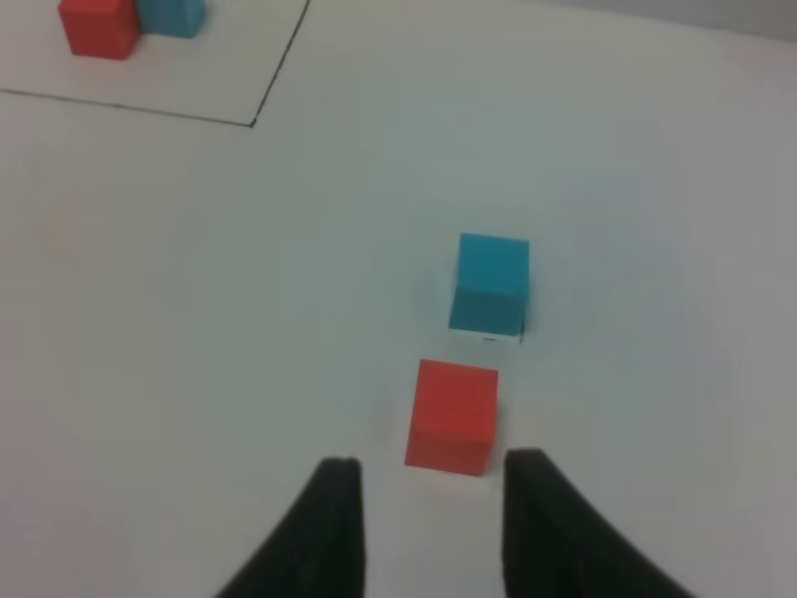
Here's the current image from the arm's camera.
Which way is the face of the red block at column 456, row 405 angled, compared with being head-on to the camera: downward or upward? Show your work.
Normal (right, down, forward): [0.07, -0.56, -0.83]
Result: up
